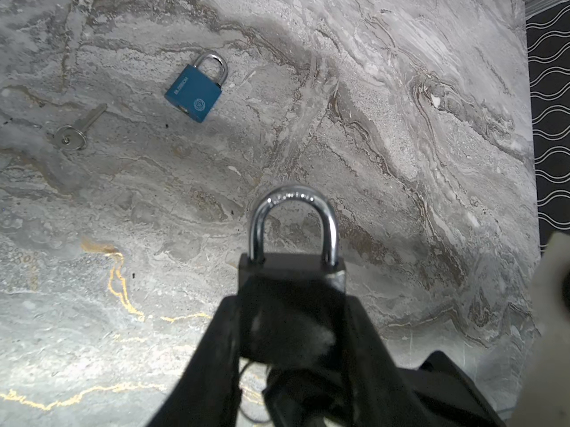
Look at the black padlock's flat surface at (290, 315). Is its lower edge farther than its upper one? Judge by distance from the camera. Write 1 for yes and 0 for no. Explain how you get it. Normal (right, down, forward): (-0.04, 0.26, -0.96)
Result: 1
